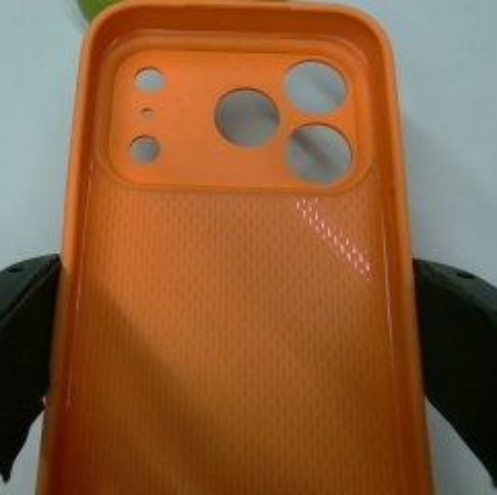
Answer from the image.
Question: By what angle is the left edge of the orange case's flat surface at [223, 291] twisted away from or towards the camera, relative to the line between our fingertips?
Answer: 1 degree away

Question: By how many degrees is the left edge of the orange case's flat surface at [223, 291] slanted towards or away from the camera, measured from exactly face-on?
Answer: 4 degrees towards

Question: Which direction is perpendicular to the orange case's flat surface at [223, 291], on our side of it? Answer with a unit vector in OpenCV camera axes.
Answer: [0.12, -0.23, -0.96]

